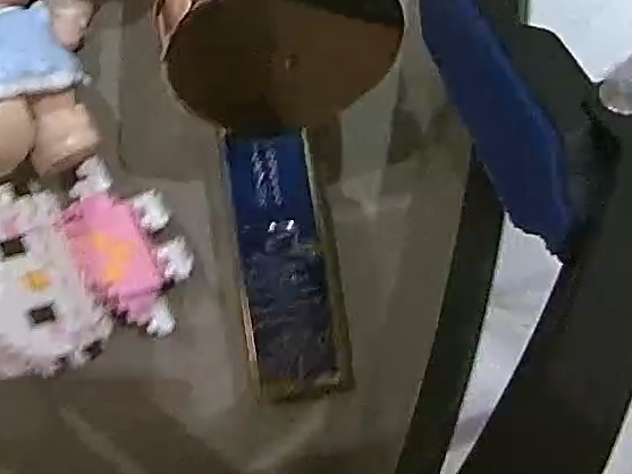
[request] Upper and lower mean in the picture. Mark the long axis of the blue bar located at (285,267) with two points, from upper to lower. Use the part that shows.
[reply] (261,131) and (307,400)
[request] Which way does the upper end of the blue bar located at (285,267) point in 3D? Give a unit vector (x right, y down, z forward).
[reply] x=-0.18, y=-0.97, z=-0.15
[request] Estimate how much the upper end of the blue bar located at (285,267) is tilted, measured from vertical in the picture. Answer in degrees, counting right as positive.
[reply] -10
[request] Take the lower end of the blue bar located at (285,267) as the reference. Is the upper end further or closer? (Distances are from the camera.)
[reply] closer
